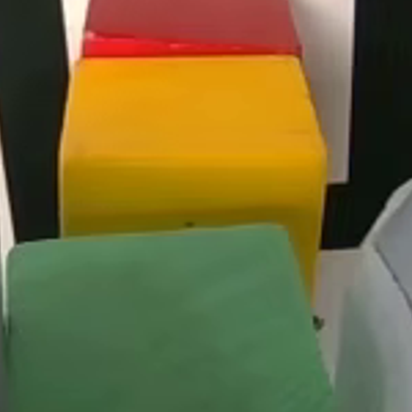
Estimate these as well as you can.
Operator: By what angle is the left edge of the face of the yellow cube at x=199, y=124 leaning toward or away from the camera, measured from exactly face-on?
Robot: 3 degrees toward the camera.
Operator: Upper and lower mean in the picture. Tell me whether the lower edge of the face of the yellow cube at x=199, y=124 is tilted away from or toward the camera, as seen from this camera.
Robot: Toward the camera.
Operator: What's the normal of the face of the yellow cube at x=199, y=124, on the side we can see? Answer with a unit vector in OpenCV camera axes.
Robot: x=0.04, y=-0.82, z=-0.57
